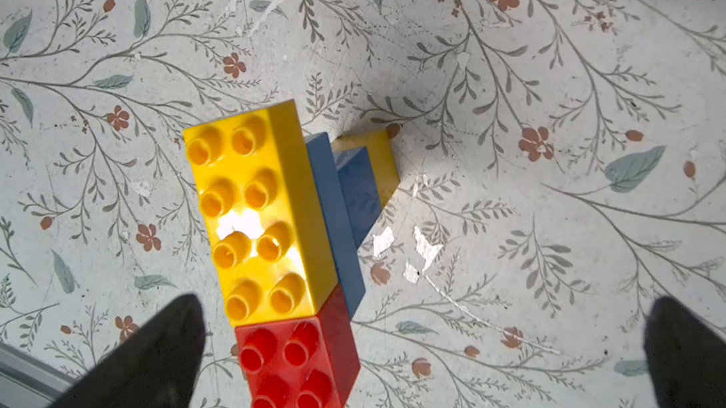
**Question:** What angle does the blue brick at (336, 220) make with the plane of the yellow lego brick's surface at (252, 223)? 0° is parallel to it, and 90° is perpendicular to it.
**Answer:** 1°

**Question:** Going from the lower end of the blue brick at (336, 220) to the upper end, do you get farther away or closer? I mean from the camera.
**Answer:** closer

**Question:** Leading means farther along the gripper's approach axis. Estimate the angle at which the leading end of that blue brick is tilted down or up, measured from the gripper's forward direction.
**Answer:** up by 66°

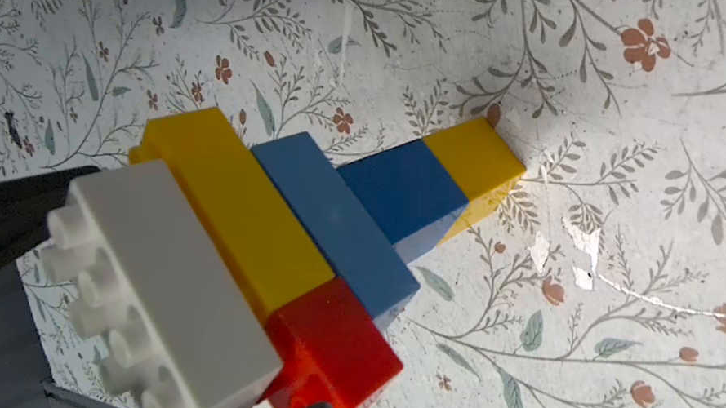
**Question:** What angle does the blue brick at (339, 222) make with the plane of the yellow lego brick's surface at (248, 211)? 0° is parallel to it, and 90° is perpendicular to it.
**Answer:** 1°

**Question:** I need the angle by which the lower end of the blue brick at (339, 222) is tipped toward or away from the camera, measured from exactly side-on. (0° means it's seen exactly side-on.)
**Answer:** toward by 11°

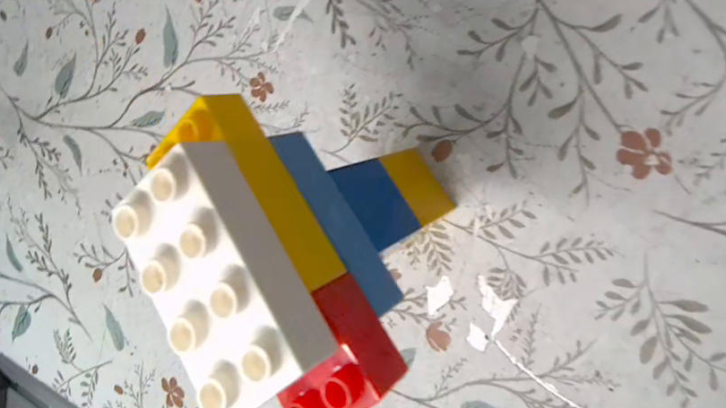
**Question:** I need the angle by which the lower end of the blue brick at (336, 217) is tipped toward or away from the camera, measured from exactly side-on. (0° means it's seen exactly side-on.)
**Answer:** away by 9°

